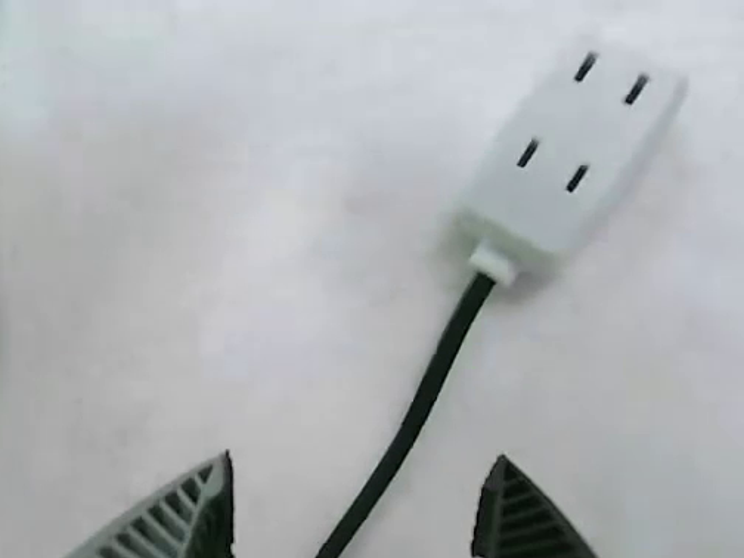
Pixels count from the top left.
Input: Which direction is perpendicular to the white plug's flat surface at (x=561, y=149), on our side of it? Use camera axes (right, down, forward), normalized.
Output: (-0.09, -0.16, -0.98)
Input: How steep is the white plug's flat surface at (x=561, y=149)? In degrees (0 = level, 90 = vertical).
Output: 0°
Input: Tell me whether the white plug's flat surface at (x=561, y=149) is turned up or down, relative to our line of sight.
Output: up
